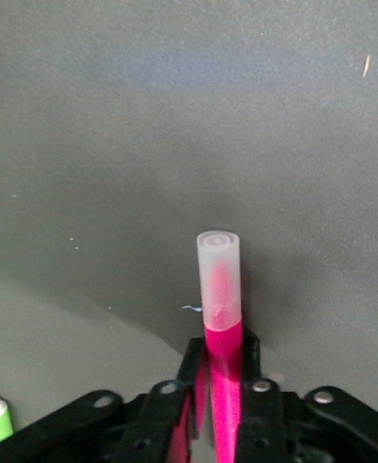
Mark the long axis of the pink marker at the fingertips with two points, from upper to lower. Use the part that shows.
(218,231) and (229,462)
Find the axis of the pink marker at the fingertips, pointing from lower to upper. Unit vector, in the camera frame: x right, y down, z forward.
[-0.07, -0.94, -0.33]
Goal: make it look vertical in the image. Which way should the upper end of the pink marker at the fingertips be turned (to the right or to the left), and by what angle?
turn it 3 deg right
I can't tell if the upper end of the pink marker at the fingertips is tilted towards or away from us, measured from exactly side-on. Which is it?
towards
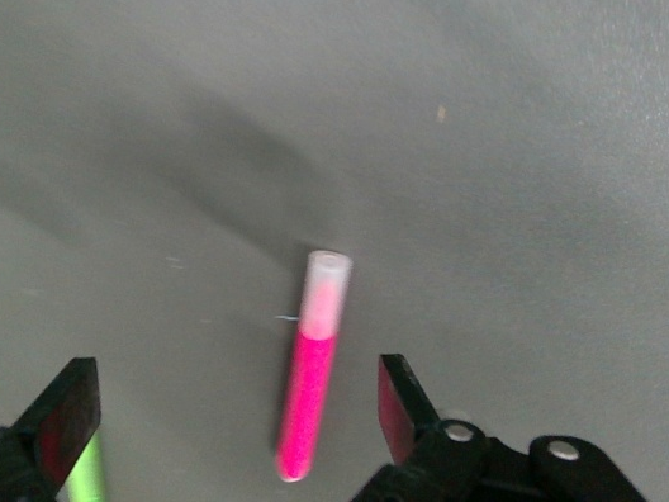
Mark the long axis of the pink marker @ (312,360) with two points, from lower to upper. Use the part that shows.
(289,482) and (332,252)
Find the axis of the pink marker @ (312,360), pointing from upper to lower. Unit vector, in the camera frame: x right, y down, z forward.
[-0.16, 0.85, 0.50]
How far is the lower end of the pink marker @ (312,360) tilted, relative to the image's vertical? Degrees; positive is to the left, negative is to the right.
10
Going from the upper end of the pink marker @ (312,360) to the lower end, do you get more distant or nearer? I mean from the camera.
more distant
